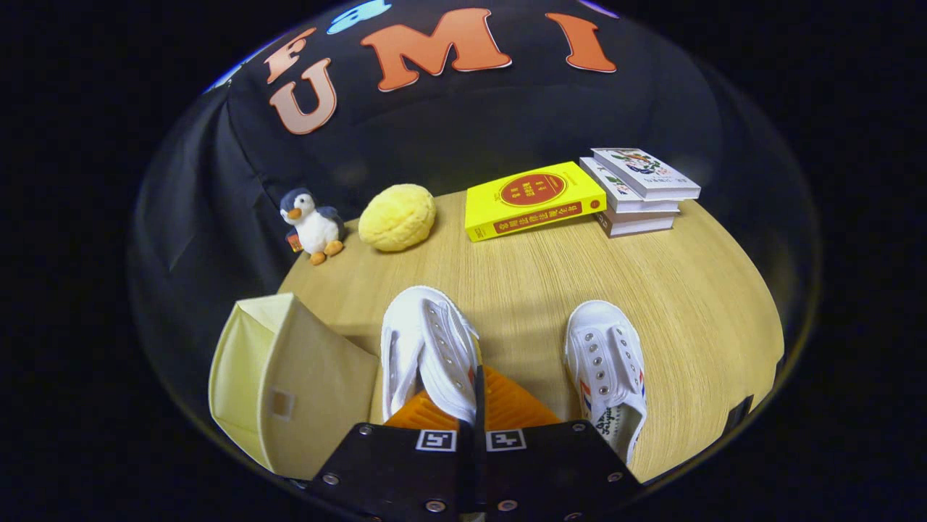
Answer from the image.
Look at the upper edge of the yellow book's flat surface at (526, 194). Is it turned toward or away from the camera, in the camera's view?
Away
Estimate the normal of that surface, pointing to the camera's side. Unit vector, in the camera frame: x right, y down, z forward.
x=-0.39, y=-0.64, z=-0.66
